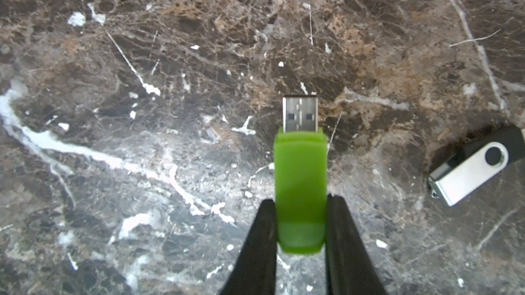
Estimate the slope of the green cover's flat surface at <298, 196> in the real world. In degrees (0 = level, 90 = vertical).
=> 6 degrees
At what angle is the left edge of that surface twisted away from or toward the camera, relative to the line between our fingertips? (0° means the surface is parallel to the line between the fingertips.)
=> 2 degrees toward
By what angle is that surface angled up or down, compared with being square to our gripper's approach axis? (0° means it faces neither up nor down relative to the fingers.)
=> 21 degrees up
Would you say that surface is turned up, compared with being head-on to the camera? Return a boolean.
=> False
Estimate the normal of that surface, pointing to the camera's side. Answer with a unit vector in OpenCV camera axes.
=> x=-0.12, y=0.37, z=-0.92
